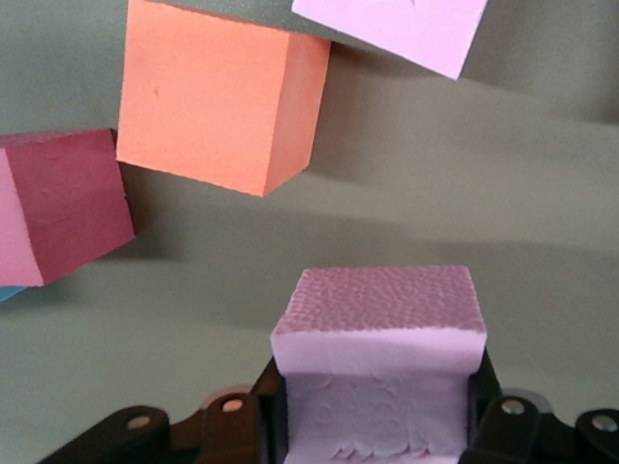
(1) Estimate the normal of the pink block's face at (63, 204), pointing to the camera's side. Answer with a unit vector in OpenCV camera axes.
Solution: (0.94, -0.03, -0.35)
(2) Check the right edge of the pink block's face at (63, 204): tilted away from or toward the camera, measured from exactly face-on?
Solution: away from the camera
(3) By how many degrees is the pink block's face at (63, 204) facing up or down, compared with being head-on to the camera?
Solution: 4° up
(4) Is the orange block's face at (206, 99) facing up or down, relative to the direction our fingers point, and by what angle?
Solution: 9° down
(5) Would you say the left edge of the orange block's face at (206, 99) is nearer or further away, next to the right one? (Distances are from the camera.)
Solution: further away
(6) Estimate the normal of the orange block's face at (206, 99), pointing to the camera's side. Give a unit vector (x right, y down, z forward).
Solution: (-0.28, 0.32, -0.91)
